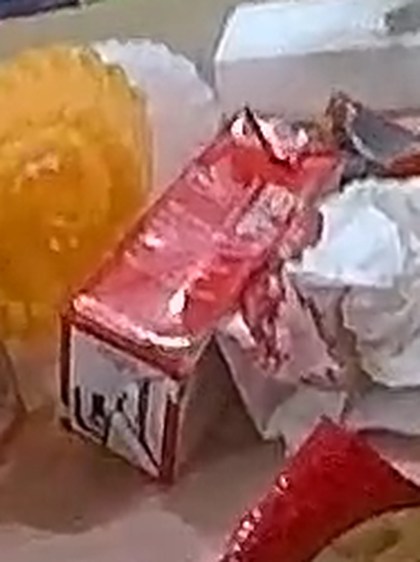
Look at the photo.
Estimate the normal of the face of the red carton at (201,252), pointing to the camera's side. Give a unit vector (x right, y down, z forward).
(0.10, -0.63, -0.77)
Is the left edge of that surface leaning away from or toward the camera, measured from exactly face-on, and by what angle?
toward the camera by 8 degrees
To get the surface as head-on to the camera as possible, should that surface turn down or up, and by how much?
turn it down by 41 degrees
